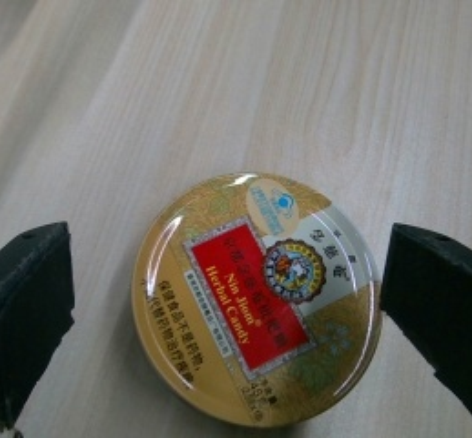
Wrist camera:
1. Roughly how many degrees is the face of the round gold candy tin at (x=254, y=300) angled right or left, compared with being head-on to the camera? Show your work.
Normal (right, down, forward): [0.15, -0.33, -0.93]
Result: 11 degrees right.
